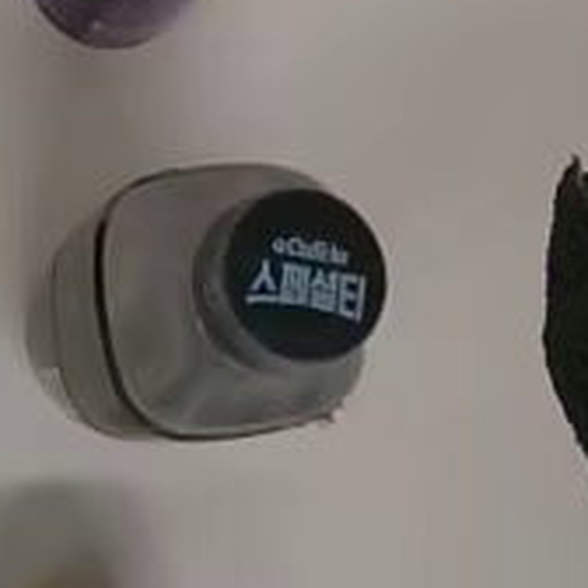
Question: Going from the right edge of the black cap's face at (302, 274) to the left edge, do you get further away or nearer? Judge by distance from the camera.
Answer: nearer

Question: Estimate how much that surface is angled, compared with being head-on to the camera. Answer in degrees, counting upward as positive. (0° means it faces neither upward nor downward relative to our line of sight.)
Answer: 6

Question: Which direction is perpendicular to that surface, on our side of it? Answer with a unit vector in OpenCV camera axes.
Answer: (0.34, -0.09, -0.94)

